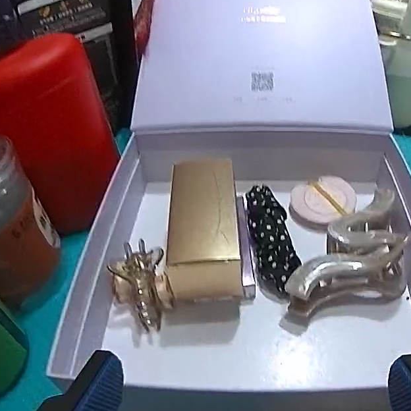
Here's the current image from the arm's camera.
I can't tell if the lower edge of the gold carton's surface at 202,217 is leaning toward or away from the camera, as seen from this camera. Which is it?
Toward
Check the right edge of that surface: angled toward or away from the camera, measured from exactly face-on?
Toward
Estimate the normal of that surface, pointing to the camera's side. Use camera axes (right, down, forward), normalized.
[-0.11, -0.74, -0.67]
